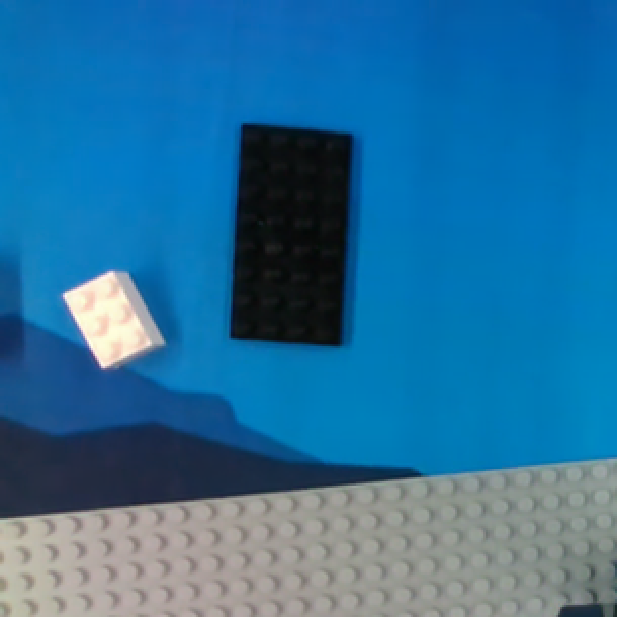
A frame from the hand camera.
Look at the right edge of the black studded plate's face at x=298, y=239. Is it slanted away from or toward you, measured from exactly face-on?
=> toward
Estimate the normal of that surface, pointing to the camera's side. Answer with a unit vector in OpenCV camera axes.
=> (-0.27, -0.02, -0.96)
